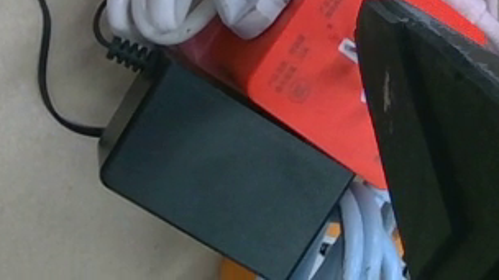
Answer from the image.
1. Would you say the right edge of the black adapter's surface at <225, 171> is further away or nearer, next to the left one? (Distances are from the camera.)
further away
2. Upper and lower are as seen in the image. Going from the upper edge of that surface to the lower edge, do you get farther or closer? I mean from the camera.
farther
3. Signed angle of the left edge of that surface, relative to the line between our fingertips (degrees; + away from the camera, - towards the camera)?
-6
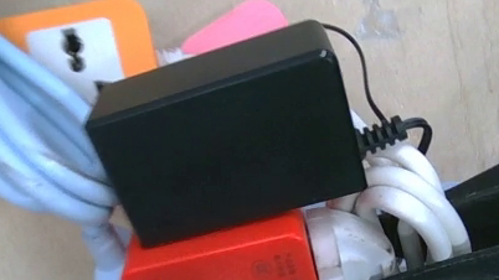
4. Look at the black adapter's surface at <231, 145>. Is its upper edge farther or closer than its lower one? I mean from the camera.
closer
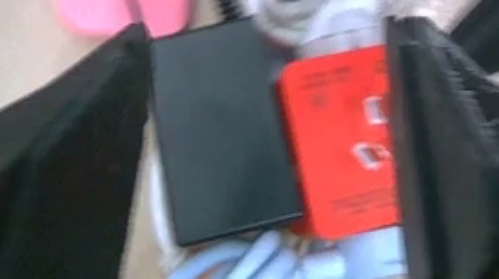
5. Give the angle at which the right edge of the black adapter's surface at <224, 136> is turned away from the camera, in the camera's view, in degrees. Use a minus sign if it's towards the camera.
1
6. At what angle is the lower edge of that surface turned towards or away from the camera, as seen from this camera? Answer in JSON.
{"direction": "towards", "degrees": 7}
